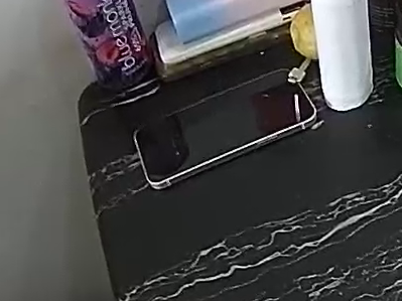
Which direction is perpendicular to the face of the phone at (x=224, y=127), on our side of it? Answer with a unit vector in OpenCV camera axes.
(-0.26, -0.64, -0.72)
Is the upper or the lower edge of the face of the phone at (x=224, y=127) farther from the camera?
Upper
